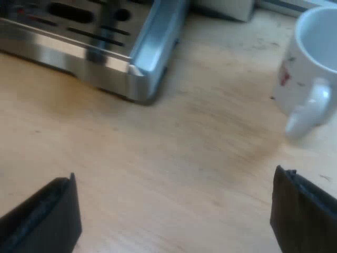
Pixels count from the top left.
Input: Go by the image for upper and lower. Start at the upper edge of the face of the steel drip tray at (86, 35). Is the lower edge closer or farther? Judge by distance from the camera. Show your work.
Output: Normal (right, down, forward): x=0.04, y=-0.46, z=-0.89
Result: Closer.
